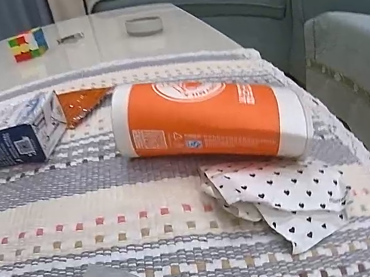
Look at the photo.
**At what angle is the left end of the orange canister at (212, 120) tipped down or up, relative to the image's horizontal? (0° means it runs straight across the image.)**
0 degrees

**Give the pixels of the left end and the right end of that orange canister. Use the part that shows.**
(112, 125) and (312, 125)

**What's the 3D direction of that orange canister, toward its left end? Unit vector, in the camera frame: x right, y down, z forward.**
[-0.98, 0.04, 0.19]

